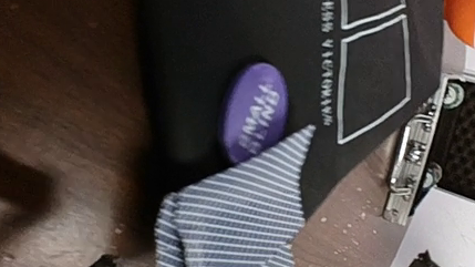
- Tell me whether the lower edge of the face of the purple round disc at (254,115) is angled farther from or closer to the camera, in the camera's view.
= Farther from the camera
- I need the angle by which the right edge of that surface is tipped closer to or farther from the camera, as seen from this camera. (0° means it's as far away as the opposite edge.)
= 56° farther from the camera
